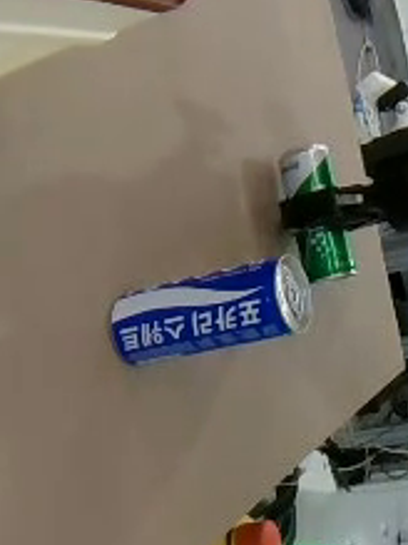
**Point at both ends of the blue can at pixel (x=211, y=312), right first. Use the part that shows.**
(x=310, y=291) and (x=112, y=334)

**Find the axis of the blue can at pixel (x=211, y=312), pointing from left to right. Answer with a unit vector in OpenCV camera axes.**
(0.89, -0.20, -0.42)

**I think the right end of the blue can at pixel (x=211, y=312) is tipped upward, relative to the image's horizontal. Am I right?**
Yep

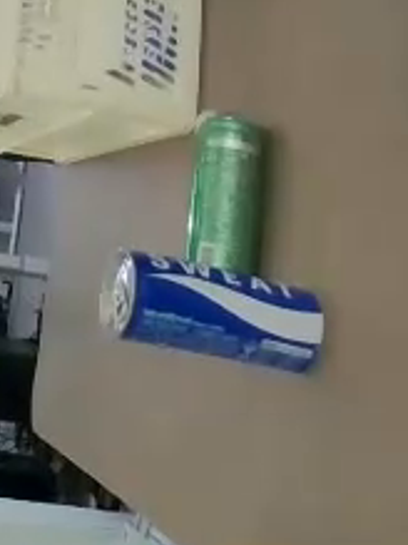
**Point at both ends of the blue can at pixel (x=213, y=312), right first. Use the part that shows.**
(x=322, y=339) and (x=102, y=288)

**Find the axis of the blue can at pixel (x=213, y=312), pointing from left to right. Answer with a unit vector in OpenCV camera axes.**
(0.90, 0.18, 0.39)

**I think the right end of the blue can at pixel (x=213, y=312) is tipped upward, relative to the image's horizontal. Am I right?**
Nope

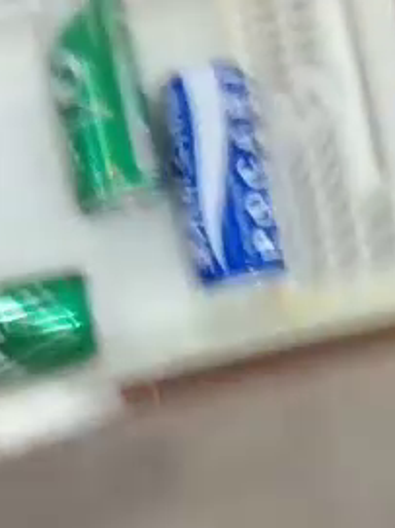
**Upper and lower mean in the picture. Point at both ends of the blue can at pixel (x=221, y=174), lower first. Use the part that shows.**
(x=244, y=282) and (x=199, y=66)

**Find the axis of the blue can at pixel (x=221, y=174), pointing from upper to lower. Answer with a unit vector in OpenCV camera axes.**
(0.22, 0.97, -0.09)

